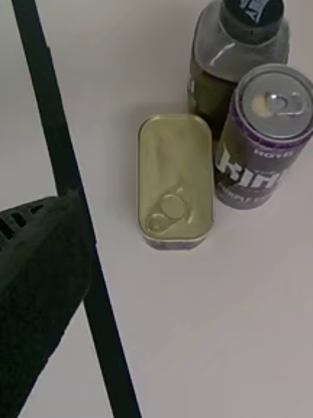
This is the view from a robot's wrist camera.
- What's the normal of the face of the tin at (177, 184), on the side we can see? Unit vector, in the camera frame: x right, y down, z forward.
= (-0.03, -0.22, -0.97)
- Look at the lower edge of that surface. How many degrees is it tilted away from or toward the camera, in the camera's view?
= toward by 15°
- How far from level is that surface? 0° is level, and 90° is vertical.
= 3°
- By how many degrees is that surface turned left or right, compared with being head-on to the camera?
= 0°
